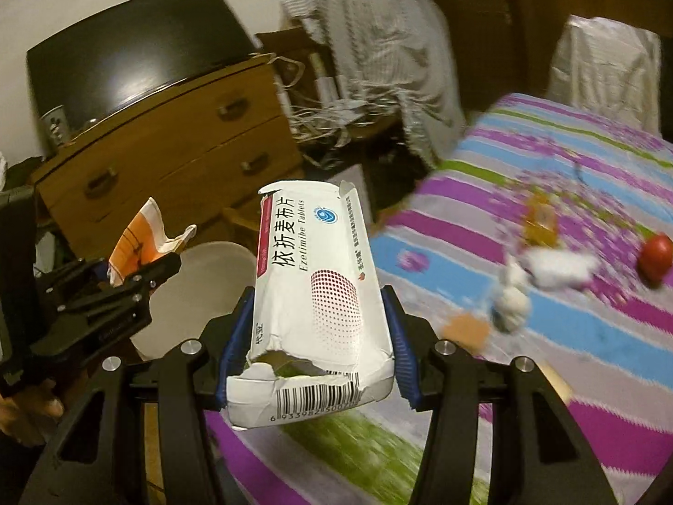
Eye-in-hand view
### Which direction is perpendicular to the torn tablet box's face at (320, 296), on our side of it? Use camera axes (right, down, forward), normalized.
[0.32, -0.66, -0.69]

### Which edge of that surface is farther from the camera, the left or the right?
the right edge

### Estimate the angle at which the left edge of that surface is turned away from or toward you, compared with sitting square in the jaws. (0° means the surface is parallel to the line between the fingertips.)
16° toward me

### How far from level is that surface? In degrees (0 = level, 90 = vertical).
27°

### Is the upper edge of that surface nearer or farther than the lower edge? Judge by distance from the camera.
farther

